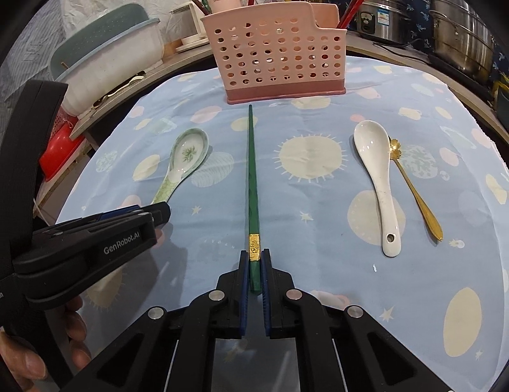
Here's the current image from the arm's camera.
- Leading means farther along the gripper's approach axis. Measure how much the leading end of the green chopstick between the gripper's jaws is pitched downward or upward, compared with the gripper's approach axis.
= 39° upward
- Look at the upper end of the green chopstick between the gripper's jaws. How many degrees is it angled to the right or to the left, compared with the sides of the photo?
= 2° to the left
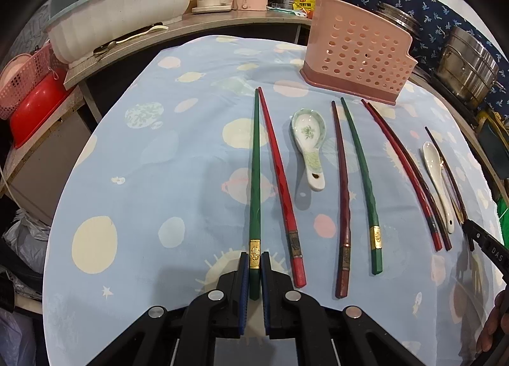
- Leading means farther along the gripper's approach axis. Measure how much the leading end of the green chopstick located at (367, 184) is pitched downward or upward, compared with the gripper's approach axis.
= 48° upward
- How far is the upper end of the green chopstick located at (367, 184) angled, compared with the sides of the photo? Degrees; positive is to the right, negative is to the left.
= -11
